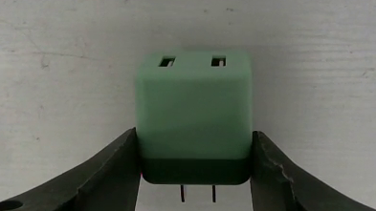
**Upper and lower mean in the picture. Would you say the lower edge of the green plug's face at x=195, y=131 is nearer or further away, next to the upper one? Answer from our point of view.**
Further away.

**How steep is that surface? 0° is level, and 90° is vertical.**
6°.

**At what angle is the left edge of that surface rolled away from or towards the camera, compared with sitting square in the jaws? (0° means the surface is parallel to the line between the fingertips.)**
Away from the camera by 5°.

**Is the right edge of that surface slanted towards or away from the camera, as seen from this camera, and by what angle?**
Towards the camera by 8°.

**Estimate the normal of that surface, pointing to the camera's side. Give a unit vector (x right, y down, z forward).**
(-0.14, 0.32, -0.94)

